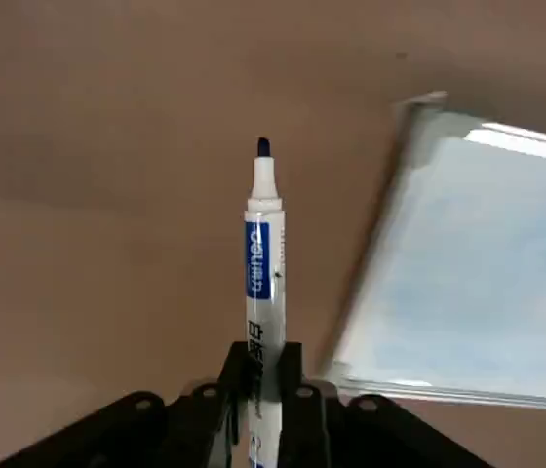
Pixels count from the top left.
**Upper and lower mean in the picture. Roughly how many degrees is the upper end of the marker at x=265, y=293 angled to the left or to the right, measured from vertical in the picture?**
0°

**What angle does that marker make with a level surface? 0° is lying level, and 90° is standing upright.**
22°

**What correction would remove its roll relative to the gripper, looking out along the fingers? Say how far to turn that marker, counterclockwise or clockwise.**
0°

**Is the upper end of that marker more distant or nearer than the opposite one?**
Nearer

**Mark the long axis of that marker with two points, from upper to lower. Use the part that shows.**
x=264, y=138 and x=266, y=467

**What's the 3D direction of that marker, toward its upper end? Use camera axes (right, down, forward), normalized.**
x=-0.01, y=-1.00, z=-0.08

